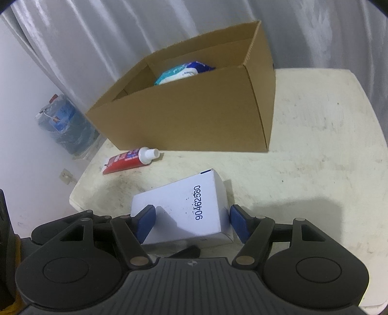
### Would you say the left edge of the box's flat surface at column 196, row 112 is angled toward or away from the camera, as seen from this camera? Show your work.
Normal (right, down, forward): (-0.35, 0.79, -0.51)
Result: Away

